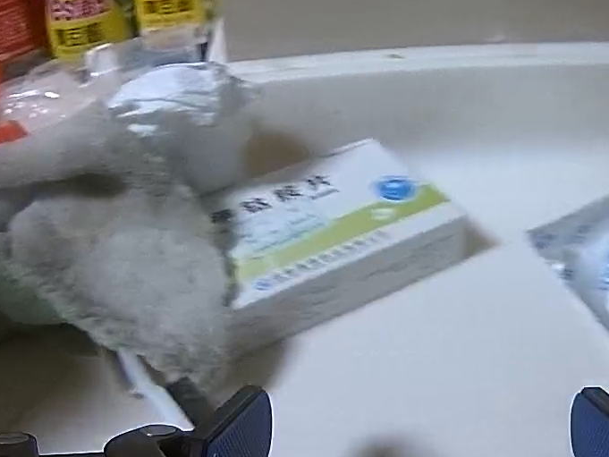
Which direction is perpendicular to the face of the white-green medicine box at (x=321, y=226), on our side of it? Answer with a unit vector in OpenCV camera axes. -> (-0.07, -0.78, -0.62)
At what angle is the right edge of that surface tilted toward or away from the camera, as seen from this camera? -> Toward the camera by 5 degrees.
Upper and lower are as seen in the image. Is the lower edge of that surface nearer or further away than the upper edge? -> Nearer.
